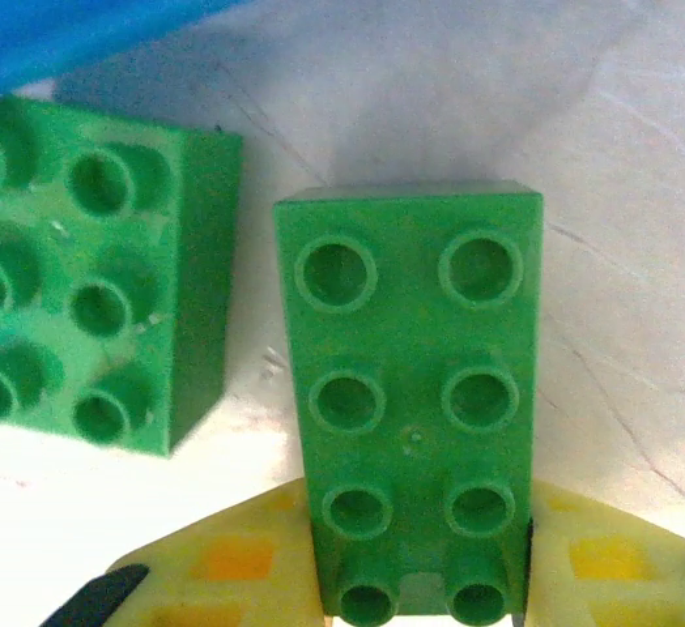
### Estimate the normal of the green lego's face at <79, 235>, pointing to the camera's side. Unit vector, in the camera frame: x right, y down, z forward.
x=-0.19, y=0.26, z=-0.95

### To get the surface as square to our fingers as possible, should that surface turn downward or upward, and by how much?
Turn it down by 11 degrees

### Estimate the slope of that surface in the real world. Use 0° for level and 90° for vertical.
2 degrees

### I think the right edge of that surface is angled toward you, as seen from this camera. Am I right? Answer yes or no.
Yes

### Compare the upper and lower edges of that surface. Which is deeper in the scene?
Lower

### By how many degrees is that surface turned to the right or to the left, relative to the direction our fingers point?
Left by 3 degrees

